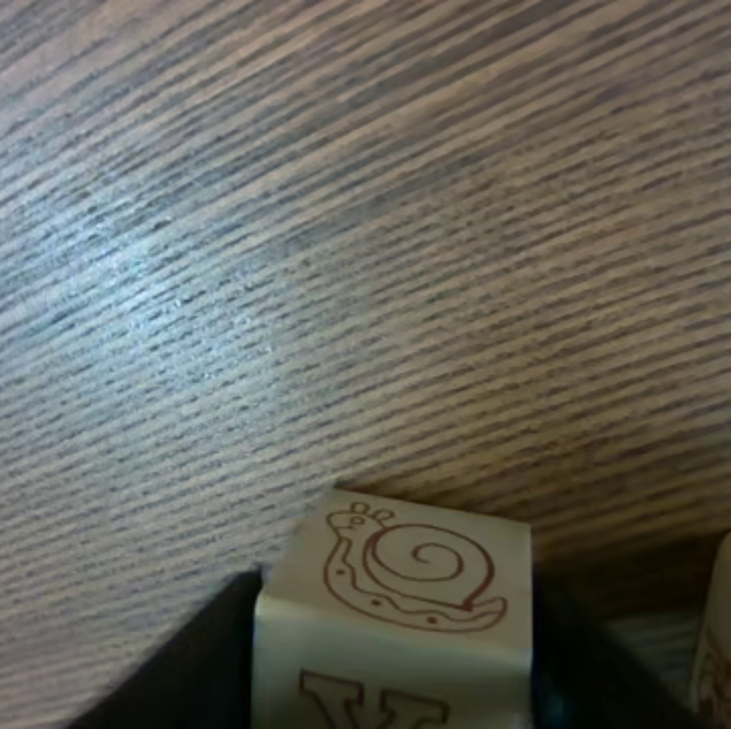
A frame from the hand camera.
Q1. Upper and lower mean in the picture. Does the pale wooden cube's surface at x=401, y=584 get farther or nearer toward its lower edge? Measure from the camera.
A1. nearer

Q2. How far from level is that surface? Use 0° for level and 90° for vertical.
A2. 88 degrees

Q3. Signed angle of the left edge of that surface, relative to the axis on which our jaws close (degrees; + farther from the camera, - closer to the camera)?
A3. -6

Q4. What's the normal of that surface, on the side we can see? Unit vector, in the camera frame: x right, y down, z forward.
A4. [0.09, -0.95, -0.29]

